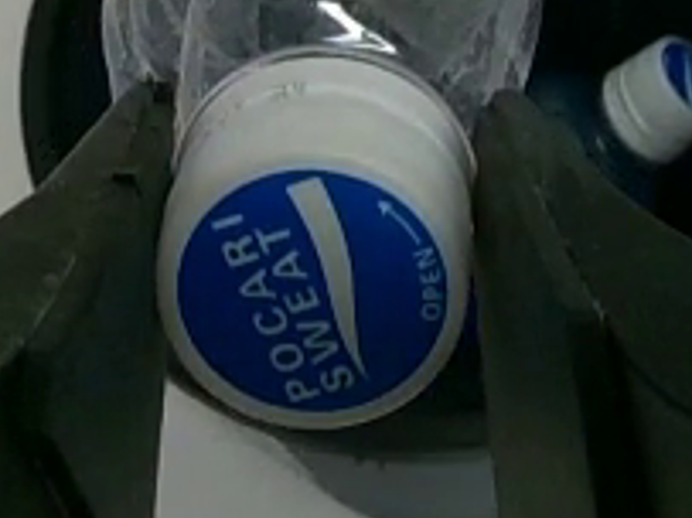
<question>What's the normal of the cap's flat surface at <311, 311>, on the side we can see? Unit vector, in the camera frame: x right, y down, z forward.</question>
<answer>[0.01, 0.36, -0.93]</answer>
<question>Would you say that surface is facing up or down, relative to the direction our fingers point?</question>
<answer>up</answer>
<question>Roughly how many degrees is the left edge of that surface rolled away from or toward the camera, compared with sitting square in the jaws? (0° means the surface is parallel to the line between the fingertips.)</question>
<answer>0 degrees</answer>
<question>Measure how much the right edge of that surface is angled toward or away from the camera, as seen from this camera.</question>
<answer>1 degree toward</answer>
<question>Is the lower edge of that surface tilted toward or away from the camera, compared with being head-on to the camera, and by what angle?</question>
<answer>23 degrees away</answer>
